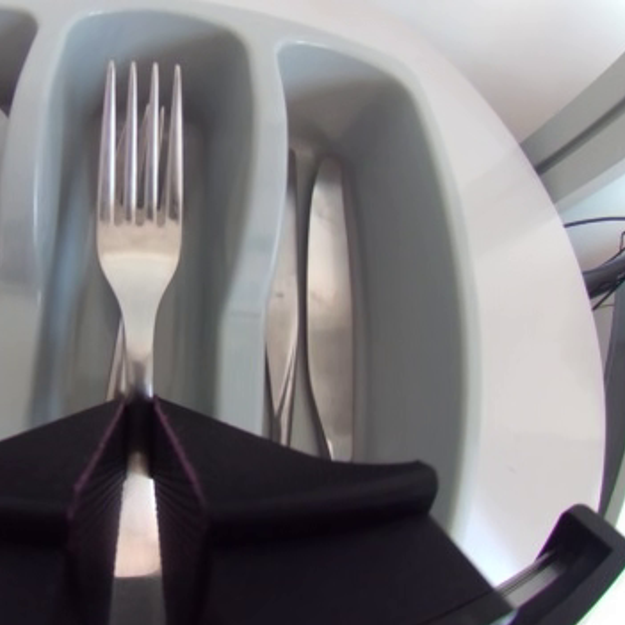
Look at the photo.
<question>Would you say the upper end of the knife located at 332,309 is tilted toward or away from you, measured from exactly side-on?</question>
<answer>away from me</answer>
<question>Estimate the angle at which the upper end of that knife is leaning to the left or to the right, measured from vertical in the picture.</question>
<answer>1 deg to the left</answer>
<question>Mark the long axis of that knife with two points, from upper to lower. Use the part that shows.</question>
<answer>319,159 and 327,460</answer>
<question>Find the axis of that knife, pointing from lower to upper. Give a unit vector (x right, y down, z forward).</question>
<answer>x=-0.01, y=-0.97, z=0.26</answer>
